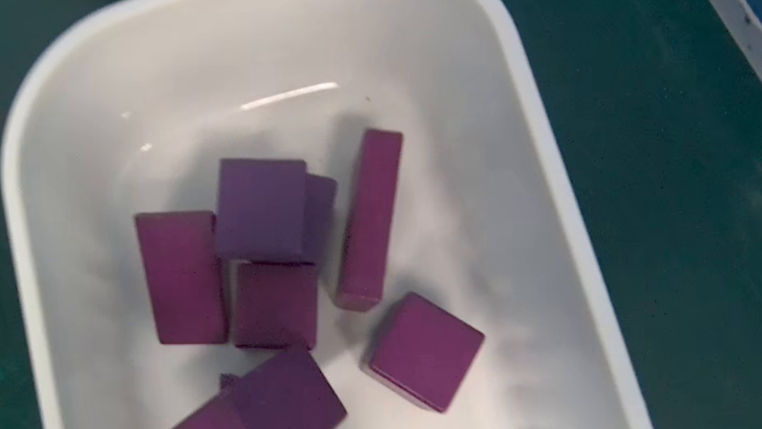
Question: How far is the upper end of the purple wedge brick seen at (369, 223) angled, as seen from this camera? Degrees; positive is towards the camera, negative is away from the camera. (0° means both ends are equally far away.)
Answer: -17

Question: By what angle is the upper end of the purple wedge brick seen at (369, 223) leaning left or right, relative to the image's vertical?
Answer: 8° right.

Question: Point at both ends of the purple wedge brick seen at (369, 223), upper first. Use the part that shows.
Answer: (382, 130) and (356, 311)

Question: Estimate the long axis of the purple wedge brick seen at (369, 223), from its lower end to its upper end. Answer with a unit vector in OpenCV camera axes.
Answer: x=0.12, y=-0.95, z=0.30

